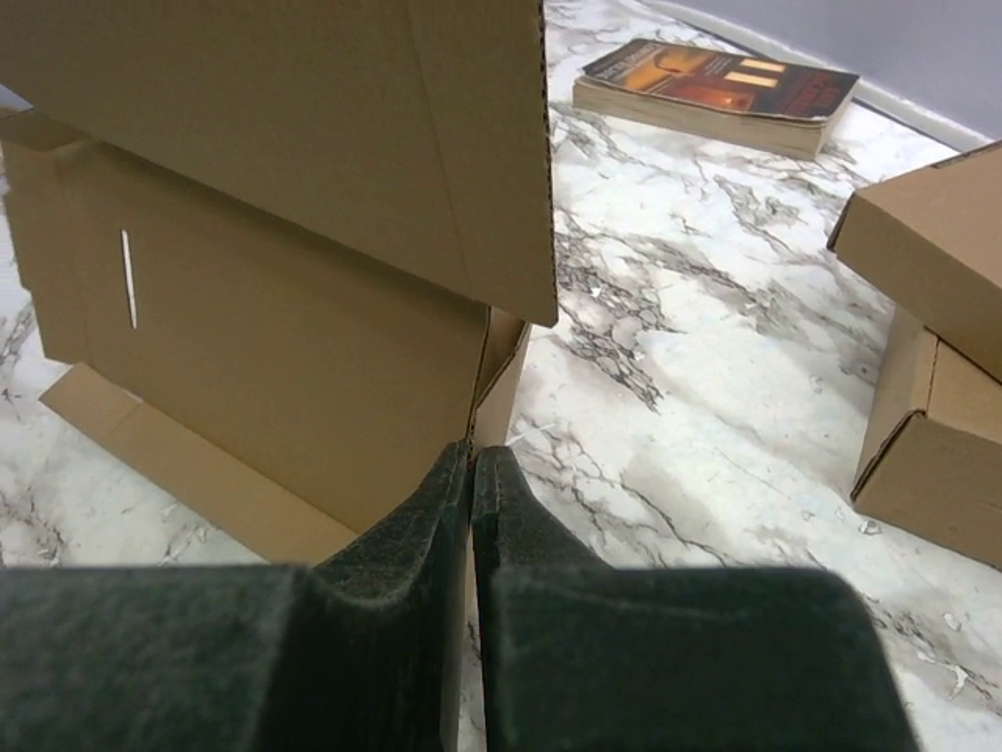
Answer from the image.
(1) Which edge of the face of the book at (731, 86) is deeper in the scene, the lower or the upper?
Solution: upper
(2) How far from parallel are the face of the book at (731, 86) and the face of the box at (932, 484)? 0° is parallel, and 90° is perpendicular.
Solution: 90°
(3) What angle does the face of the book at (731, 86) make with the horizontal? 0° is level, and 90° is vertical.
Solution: 4°
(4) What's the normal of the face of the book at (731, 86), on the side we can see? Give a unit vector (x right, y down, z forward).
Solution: [-0.04, -0.71, -0.71]
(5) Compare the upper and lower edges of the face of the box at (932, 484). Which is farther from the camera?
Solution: lower
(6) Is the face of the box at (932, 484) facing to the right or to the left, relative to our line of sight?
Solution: left
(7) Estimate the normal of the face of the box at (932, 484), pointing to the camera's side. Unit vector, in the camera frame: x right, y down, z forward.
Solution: [-0.55, 0.61, -0.57]
